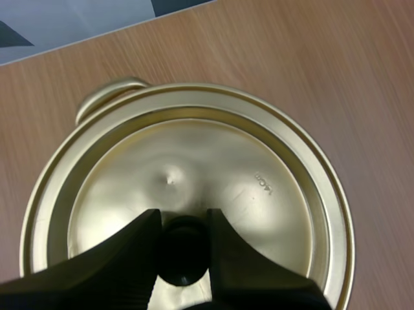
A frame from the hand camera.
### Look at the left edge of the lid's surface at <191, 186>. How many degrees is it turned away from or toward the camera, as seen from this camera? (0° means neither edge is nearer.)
4° away from the camera.

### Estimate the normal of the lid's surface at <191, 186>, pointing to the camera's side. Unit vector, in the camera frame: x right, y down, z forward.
(-0.01, -0.09, -1.00)

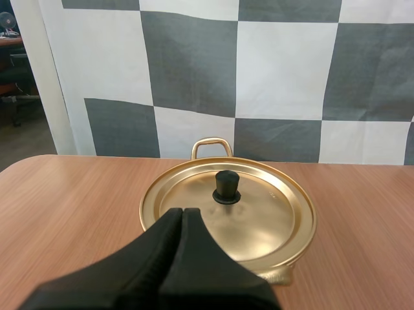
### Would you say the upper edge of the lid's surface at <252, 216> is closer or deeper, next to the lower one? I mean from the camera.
Deeper.

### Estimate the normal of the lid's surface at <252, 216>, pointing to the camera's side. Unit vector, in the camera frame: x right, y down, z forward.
(0.02, -0.89, -0.45)

